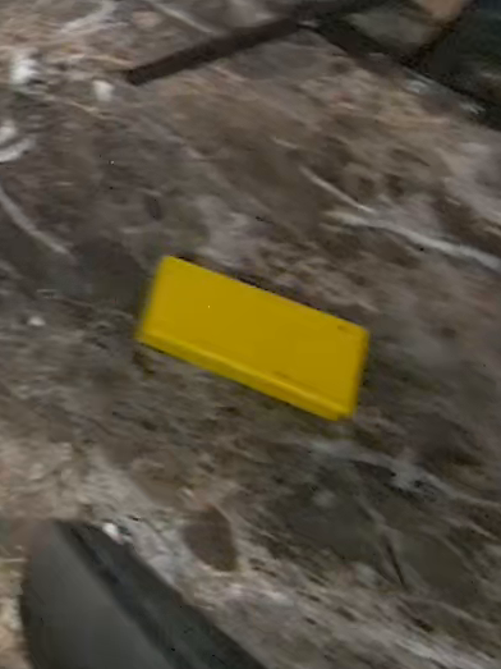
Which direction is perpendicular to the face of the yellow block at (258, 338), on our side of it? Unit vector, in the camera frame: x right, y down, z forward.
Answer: [0.30, -0.21, -0.93]
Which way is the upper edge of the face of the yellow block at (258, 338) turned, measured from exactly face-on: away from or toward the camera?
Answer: Away
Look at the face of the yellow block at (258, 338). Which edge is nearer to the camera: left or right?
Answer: Left
